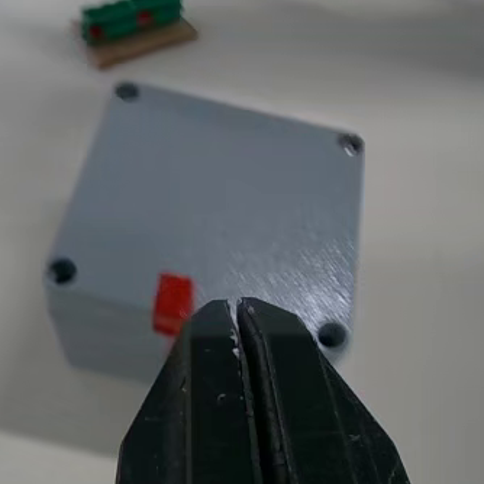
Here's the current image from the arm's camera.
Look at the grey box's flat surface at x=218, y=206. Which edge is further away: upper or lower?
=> upper
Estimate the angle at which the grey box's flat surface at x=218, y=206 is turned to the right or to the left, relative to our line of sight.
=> 13 deg right
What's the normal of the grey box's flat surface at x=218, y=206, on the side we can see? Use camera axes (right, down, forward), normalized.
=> x=0.21, y=-0.53, z=-0.82
